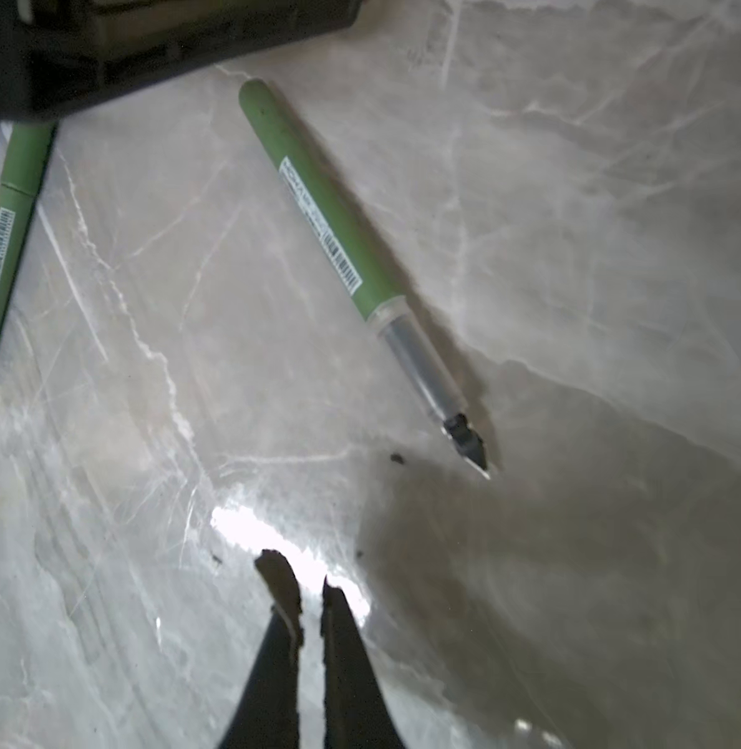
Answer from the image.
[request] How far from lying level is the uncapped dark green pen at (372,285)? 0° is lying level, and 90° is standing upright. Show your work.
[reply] Ends: upper (247,78); lower (489,476)
Axis, lower to upper (right, down, forward): [-0.51, -0.85, 0.14]
Up: [-0.26, -0.05, -0.96]
Result: 2°
